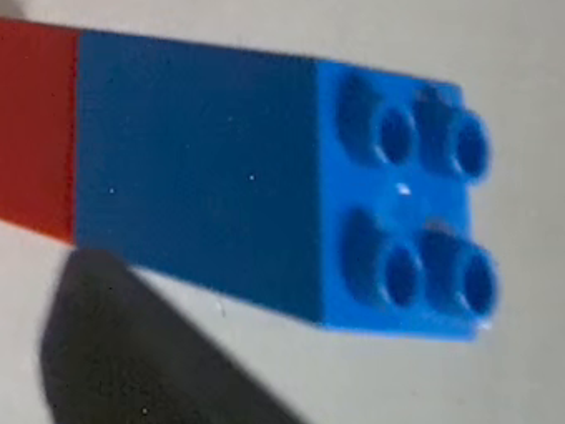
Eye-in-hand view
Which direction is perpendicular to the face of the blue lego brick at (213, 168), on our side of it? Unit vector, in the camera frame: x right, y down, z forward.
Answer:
[-0.54, 0.01, -0.84]
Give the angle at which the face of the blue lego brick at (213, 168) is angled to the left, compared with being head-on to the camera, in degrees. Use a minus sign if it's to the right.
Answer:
35
